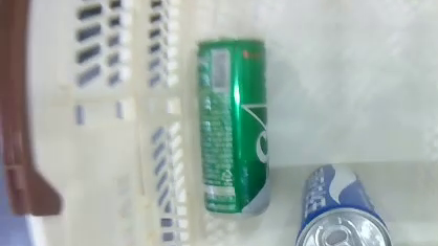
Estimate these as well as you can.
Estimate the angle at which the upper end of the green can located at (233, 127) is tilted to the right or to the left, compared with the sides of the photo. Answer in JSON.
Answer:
{"direction": "left", "degrees": 2}
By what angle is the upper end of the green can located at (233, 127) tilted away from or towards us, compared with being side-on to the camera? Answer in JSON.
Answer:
{"direction": "towards", "degrees": 5}
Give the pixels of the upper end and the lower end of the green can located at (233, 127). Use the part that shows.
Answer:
(232, 39) and (237, 215)
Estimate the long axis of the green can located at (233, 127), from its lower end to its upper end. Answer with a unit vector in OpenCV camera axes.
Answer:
x=-0.04, y=-1.00, z=-0.07
